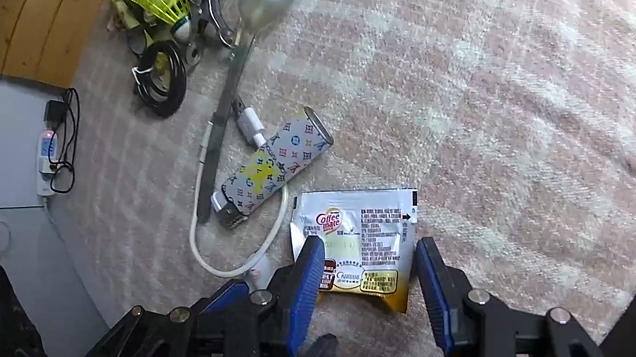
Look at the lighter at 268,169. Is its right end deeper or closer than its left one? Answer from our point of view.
closer
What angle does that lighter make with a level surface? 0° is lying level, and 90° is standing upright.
0 degrees
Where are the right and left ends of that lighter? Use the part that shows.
322,121 and 217,219
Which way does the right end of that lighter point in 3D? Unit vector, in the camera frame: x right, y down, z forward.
[0.73, -0.60, -0.33]
